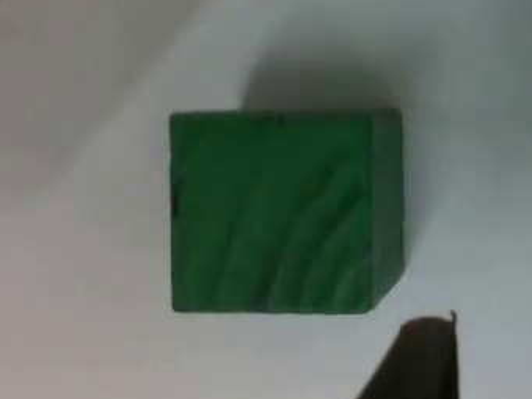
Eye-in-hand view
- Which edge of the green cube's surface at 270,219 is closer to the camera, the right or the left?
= The right edge
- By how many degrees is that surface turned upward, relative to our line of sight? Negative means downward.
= -6
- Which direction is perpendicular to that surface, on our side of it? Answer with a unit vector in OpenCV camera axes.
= [-0.28, 0.08, -0.96]
